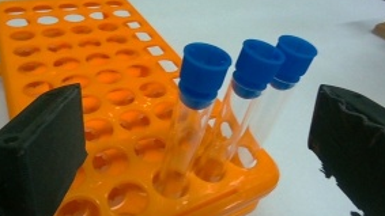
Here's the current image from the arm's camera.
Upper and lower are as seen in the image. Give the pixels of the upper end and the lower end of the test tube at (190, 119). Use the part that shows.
(210, 45) and (168, 197)

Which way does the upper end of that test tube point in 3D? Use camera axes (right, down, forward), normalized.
x=0.19, y=-0.68, z=-0.71

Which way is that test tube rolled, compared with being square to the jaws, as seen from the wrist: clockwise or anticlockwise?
Clockwise.

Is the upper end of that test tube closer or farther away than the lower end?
Closer.

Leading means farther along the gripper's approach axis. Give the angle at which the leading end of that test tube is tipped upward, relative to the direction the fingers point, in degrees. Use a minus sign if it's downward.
-64

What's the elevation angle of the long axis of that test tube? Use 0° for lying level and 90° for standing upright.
86°.

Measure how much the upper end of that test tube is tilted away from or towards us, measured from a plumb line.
4° towards.

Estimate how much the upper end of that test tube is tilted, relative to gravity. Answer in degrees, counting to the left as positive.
0

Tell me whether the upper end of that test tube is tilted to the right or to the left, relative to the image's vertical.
Right.

